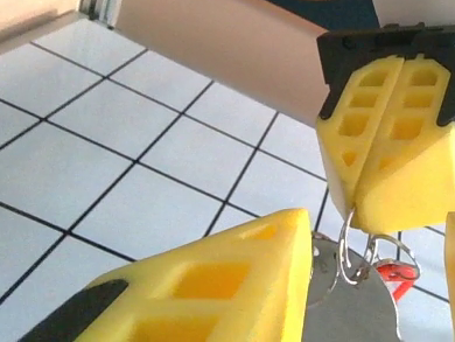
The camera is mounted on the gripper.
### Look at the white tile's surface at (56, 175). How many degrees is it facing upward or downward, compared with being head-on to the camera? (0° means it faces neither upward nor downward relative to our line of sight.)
Upward by 43°

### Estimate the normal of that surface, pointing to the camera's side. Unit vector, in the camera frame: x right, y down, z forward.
x=0.27, y=-0.69, z=-0.67

